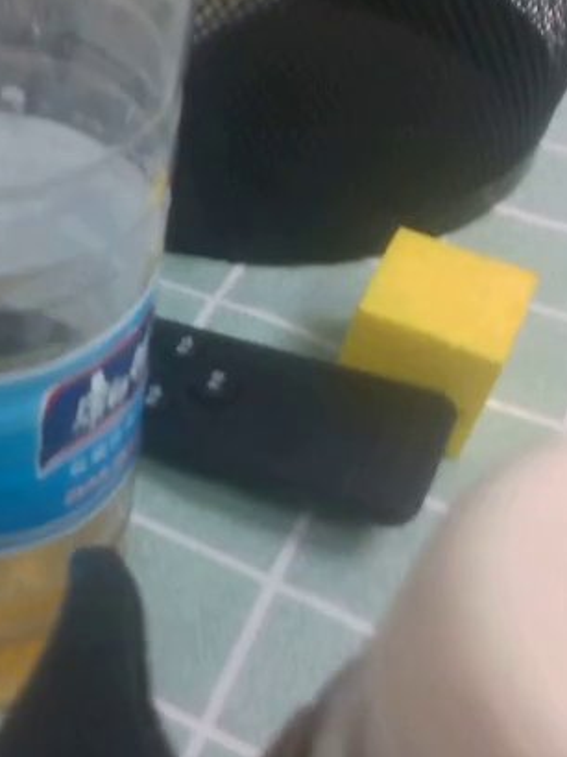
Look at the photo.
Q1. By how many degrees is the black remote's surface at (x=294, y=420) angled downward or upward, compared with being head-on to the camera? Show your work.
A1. Normal (right, down, forward): [0.04, -0.68, -0.73]
Result: up by 41 deg

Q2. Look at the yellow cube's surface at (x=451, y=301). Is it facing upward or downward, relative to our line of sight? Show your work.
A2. Normal (right, down, forward): [0.17, -0.67, -0.72]
Result: up

